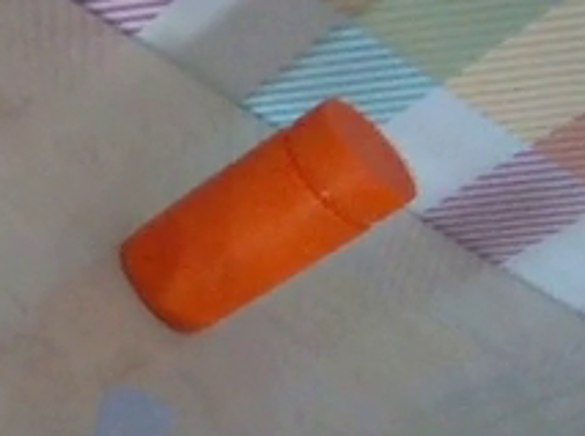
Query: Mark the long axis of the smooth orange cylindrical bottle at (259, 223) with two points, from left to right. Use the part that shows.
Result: (143, 300) and (385, 139)
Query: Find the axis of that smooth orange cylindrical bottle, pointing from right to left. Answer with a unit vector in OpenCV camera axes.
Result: [-0.75, 0.55, 0.35]
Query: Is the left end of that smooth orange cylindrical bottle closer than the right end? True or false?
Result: false
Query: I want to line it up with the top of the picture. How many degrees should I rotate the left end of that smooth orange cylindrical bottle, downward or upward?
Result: turn it up by 34 deg
